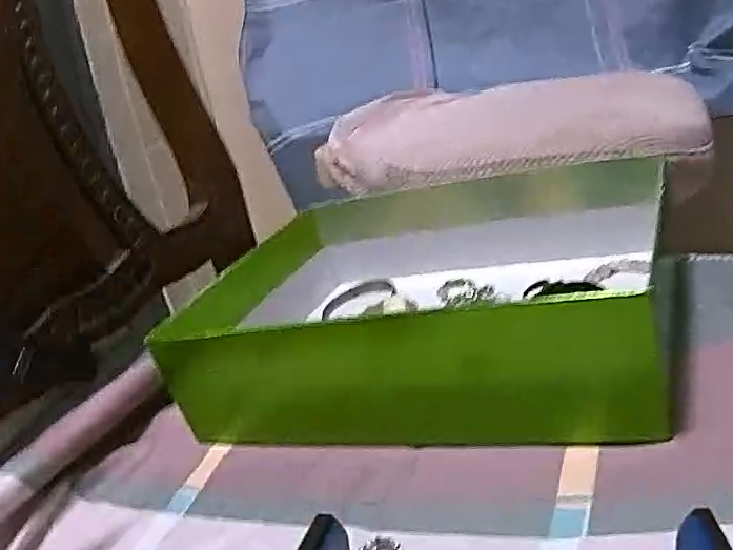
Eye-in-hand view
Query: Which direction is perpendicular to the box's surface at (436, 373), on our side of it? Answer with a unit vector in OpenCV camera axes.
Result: (-0.41, 0.45, -0.80)
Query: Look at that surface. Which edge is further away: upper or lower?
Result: Lower.
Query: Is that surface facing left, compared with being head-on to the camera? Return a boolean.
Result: True
